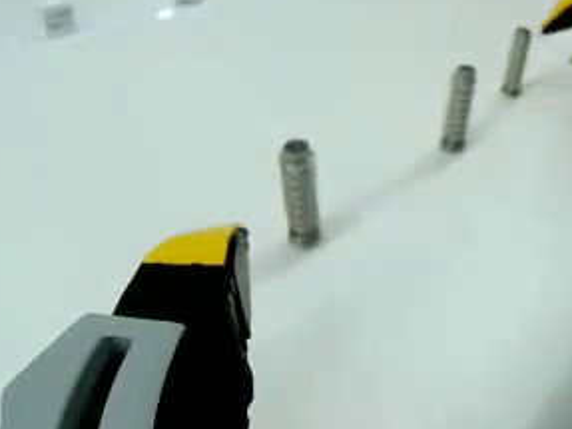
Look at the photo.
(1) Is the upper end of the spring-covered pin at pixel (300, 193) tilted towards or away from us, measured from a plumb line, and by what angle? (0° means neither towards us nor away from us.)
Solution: 0 degrees
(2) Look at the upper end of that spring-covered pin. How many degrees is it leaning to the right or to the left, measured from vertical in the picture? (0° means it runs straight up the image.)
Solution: to the left by 6 degrees
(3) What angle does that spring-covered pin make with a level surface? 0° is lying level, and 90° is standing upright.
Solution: 89 degrees
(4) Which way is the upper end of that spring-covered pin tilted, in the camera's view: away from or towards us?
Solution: towards us
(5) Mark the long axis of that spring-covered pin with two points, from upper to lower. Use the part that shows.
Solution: (295, 140) and (306, 246)
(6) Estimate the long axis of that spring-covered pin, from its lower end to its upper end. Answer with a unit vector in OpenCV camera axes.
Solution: [-0.08, -0.68, -0.73]
